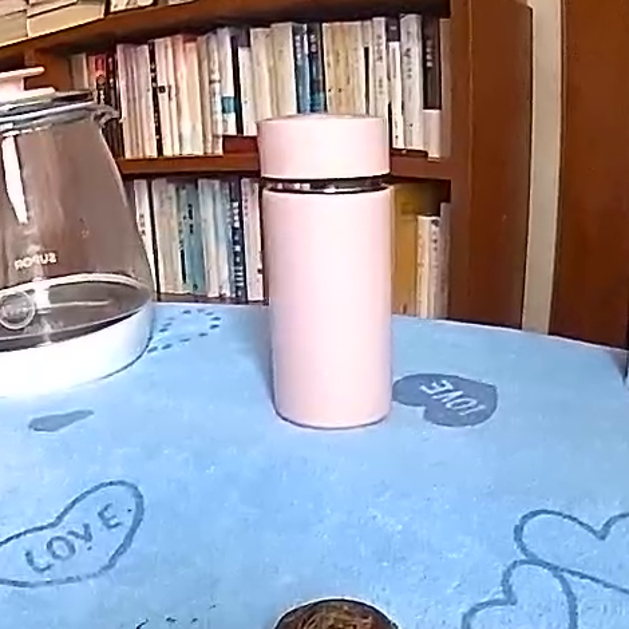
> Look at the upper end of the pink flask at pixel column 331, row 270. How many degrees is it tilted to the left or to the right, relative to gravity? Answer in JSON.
{"direction": "left", "degrees": 3}
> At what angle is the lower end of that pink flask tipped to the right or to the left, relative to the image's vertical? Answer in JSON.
{"direction": "right", "degrees": 4}
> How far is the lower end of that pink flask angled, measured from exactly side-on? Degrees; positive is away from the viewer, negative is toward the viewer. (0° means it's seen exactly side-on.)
14
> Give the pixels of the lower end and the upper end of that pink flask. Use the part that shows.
column 339, row 427 and column 319, row 115
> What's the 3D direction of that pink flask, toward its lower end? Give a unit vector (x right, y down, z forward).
x=0.06, y=0.96, z=0.28
